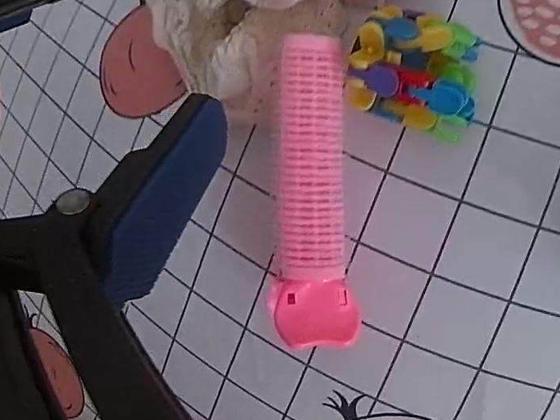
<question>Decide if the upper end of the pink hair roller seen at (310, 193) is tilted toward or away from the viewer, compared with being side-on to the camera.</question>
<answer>Toward.</answer>
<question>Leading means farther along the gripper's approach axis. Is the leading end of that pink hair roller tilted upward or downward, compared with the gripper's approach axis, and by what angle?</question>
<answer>Up by 56°.</answer>
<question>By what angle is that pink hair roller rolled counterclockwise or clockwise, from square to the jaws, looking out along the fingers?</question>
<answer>0°.</answer>
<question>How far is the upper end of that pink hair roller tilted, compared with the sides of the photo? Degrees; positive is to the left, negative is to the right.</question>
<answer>0</answer>
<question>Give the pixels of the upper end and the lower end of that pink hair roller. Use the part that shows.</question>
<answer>(313, 34) and (316, 349)</answer>
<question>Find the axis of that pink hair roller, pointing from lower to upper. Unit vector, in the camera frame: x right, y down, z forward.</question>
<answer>[0.02, -0.98, -0.19]</answer>
